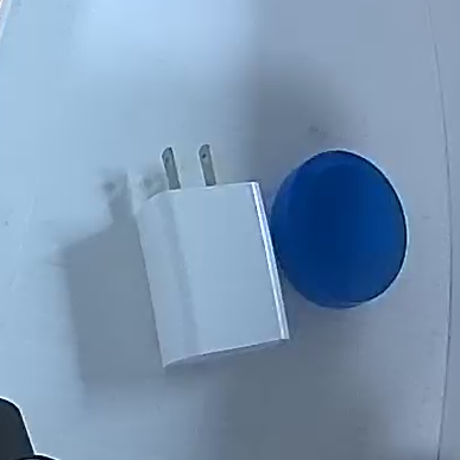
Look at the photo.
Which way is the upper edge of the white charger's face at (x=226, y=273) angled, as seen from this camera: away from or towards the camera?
Away from the camera
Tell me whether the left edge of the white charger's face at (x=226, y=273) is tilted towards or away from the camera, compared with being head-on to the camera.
Towards the camera
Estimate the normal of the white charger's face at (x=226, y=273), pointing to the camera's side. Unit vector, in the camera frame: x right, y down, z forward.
x=0.39, y=-0.33, z=-0.86
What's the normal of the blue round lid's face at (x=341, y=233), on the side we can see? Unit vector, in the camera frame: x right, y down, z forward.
x=0.35, y=-0.29, z=-0.89
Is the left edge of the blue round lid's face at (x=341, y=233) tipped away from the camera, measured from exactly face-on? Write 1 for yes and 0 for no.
0
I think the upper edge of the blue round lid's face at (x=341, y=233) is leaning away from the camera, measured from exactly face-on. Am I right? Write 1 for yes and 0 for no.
1
